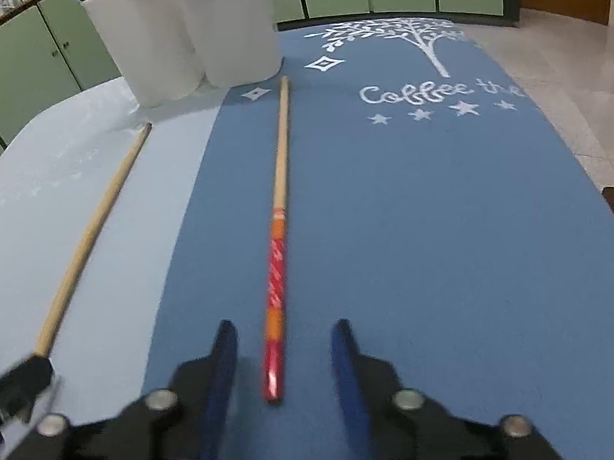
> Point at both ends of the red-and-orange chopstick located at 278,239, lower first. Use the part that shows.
272,403 and 285,76
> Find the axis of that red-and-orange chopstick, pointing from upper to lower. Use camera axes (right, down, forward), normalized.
x=0.02, y=0.75, z=-0.67
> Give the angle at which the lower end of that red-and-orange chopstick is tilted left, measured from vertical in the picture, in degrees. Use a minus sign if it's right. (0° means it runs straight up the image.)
2
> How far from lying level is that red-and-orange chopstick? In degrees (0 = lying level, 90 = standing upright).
0 degrees
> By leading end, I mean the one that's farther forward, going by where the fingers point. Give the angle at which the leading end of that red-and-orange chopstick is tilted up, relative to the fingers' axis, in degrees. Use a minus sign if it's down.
35
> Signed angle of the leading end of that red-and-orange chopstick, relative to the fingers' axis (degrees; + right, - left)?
1
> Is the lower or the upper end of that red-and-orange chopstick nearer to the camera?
the lower end
